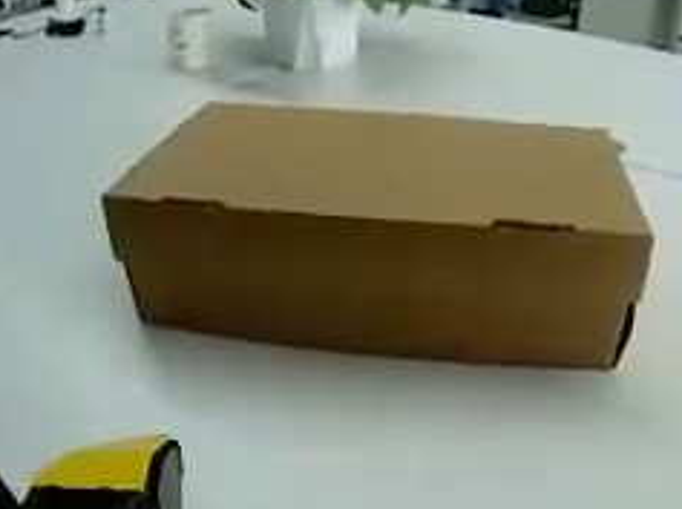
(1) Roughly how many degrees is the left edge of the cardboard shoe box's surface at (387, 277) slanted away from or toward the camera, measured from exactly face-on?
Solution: 11 degrees away from the camera.
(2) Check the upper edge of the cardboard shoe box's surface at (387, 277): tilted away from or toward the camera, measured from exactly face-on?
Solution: Toward the camera.
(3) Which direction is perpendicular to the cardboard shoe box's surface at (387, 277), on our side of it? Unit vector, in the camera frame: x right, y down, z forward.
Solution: x=-0.21, y=0.56, z=-0.80
